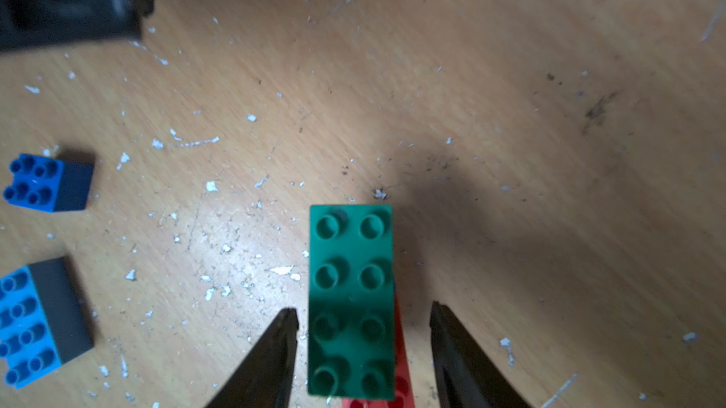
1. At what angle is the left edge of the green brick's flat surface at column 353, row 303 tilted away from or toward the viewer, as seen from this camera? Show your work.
Normal (right, down, forward): (-0.01, -0.01, -1.00)
Result: 3 degrees away
